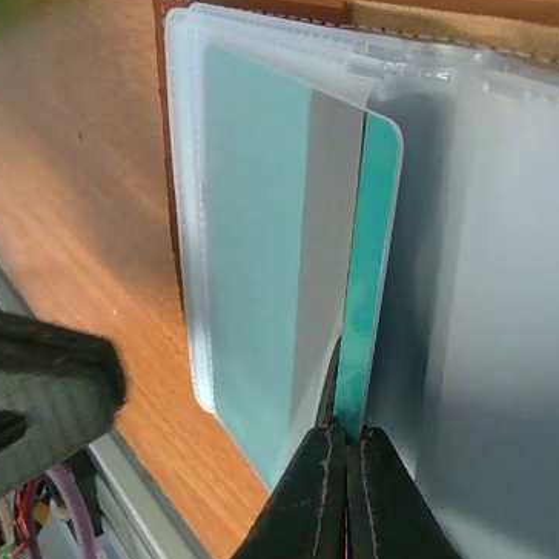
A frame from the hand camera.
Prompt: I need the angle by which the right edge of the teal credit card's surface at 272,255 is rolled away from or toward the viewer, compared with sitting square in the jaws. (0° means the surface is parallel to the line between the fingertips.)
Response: Toward by 52°.

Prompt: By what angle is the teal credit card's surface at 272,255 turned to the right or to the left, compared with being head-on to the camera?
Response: Left by 61°.

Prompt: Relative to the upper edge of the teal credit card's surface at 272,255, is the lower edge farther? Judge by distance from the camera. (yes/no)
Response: Yes.

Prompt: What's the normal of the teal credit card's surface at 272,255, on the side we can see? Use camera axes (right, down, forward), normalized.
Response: [-0.84, 0.24, -0.48]

